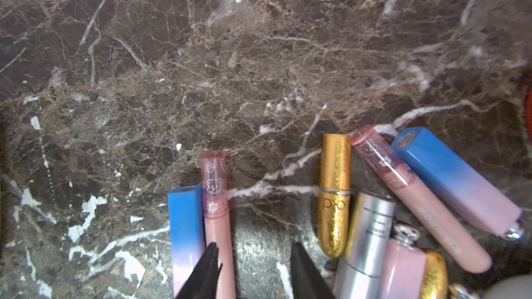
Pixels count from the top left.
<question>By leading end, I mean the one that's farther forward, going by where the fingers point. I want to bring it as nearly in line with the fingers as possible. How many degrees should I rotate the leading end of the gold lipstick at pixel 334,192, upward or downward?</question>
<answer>turn it down by 61 deg</answer>
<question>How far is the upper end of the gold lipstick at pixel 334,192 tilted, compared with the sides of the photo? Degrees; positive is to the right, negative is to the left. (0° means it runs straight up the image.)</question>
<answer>3</answer>
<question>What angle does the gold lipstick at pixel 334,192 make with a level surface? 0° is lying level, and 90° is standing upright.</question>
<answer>1 deg</answer>
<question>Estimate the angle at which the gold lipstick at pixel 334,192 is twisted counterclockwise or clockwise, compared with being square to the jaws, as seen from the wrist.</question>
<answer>CW by 4 deg</answer>
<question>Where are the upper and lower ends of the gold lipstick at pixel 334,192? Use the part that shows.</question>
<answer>338,134 and 331,257</answer>
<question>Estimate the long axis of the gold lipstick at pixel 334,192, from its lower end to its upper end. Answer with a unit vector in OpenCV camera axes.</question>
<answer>(0.08, -1.00, -0.06)</answer>
